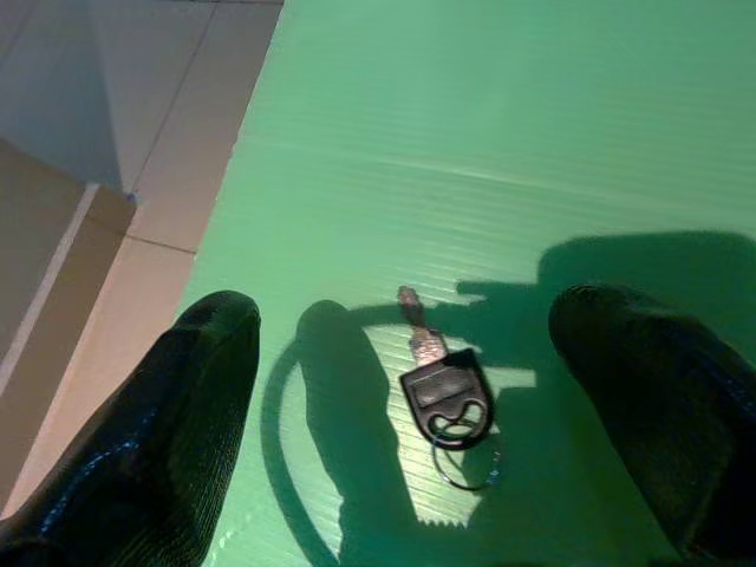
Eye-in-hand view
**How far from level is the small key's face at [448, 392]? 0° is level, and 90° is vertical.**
2 degrees

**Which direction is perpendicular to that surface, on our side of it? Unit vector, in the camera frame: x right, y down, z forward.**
(-0.21, -0.30, -0.93)

